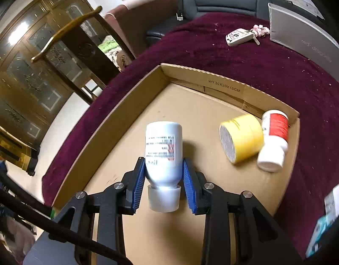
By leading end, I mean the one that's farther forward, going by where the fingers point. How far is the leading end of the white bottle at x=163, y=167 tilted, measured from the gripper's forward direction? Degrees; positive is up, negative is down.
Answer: 69
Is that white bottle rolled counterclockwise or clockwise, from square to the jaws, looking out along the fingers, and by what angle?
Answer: 0 degrees
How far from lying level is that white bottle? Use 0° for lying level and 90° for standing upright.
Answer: 22 degrees
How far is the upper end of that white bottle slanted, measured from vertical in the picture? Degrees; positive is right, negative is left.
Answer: 0
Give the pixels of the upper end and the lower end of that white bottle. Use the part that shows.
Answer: x=164, y=121 and x=163, y=212
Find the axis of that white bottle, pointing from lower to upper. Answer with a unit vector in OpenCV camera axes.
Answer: [0.00, -1.00, 0.07]
